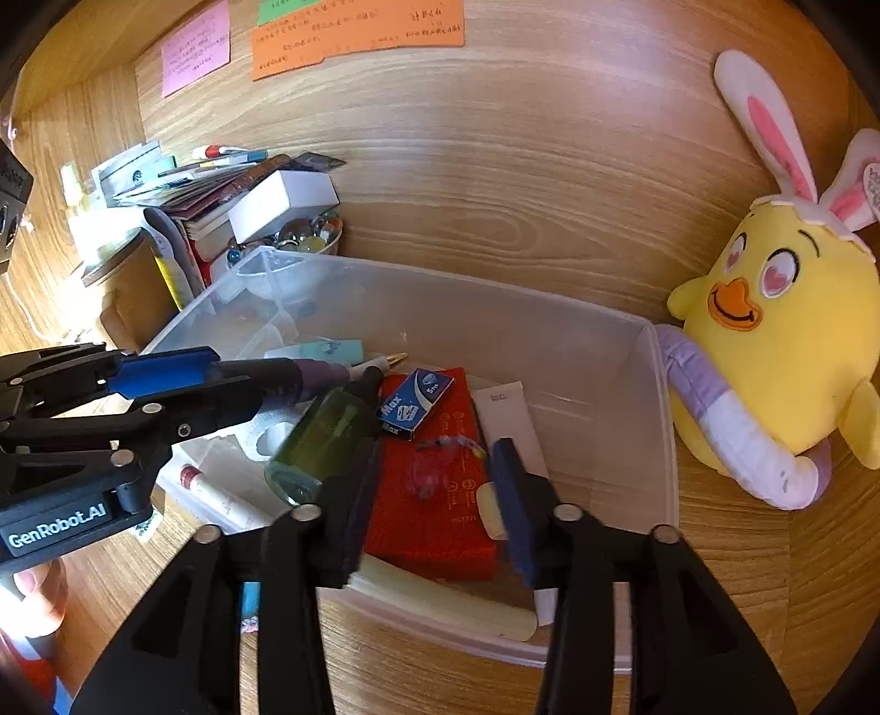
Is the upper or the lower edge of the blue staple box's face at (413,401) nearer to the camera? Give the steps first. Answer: Normal (right, down, forward): [0.04, -0.80, -0.60]
Result: Lower.
